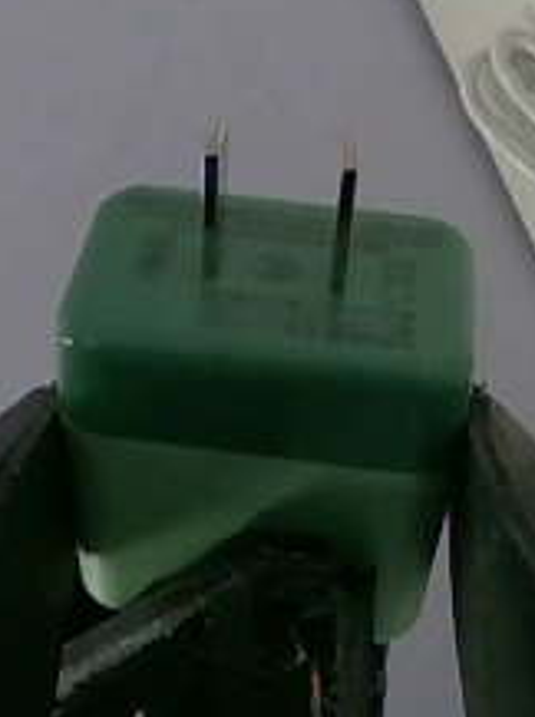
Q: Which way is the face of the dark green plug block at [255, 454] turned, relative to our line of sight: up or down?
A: down
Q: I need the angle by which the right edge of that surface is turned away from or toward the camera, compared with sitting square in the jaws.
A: 4° toward the camera
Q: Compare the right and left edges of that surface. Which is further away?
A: the left edge
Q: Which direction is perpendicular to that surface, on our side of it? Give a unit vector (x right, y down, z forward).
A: x=-0.10, y=0.62, z=-0.78
